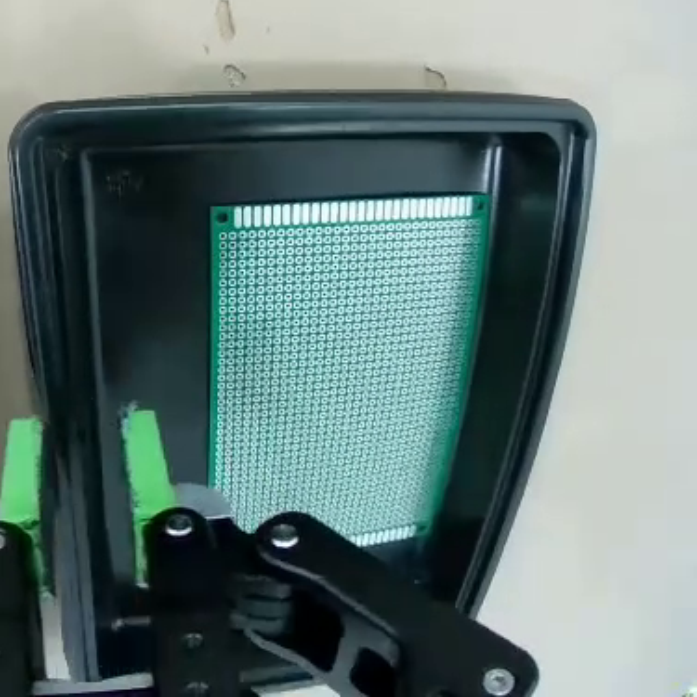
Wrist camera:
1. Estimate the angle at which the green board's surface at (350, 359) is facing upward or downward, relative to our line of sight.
Down by 28°.
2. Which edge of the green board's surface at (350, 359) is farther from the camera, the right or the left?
Right.
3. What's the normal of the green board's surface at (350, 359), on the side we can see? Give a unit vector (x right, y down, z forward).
[0.31, 0.43, -0.85]
